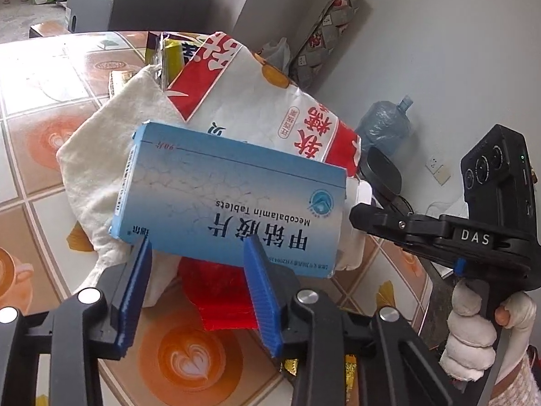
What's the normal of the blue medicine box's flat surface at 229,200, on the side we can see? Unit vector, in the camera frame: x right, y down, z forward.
[0.34, -0.10, -0.94]

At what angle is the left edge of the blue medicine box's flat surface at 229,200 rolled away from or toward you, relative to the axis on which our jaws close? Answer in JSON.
{"direction": "toward", "degrees": 4}

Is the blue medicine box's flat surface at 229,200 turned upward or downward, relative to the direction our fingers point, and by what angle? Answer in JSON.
{"direction": "up", "degrees": 27}

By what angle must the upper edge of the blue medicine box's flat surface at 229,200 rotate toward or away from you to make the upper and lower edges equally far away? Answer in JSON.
{"turn": "toward", "degrees": 6}

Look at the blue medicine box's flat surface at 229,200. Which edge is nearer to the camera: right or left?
The left edge.

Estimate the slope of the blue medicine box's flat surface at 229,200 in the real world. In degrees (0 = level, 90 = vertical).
33°.

